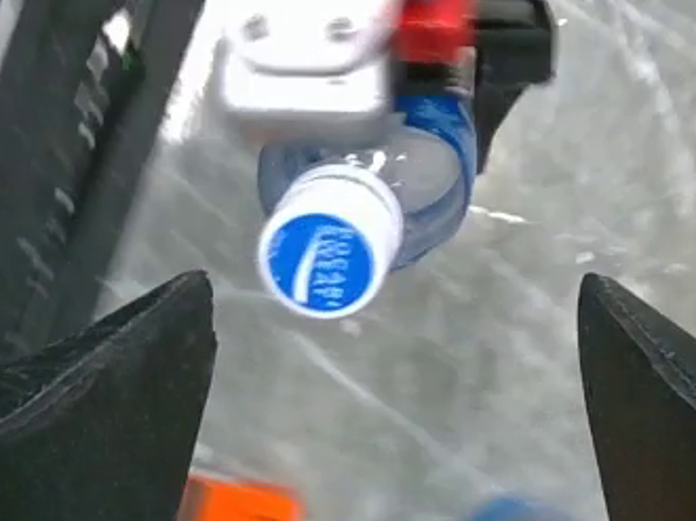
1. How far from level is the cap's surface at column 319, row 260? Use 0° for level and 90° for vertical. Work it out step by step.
Normal (right, down, forward): [-0.15, 0.28, -0.95]
Up: [0.04, -0.01, -1.00]
Result: 21°
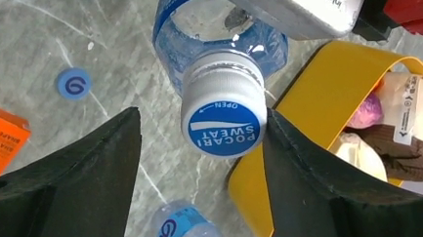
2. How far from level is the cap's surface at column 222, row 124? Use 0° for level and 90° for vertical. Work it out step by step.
Normal (right, down, forward): [0.00, 0.59, -0.81]
Up: [0.50, 0.44, -0.74]
Result: 30°
